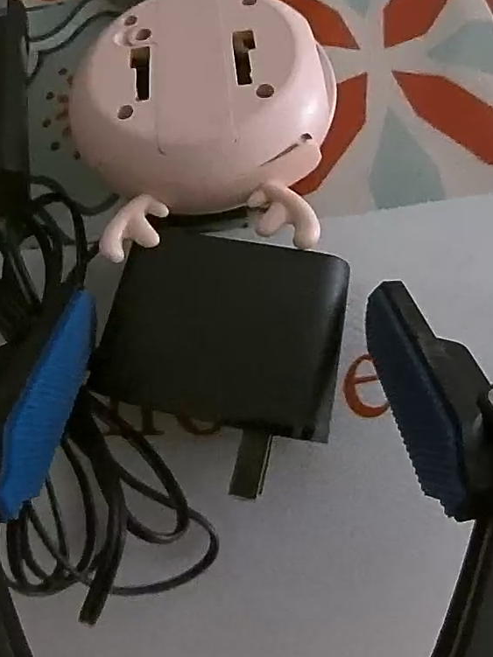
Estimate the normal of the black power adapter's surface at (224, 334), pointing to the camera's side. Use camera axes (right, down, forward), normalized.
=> x=-0.07, y=-0.21, z=-0.97
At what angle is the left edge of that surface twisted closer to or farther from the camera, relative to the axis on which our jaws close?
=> 6° farther from the camera
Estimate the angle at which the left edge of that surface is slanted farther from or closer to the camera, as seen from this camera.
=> 6° farther from the camera
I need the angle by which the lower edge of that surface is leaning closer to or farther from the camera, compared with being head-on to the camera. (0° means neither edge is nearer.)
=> 12° closer to the camera
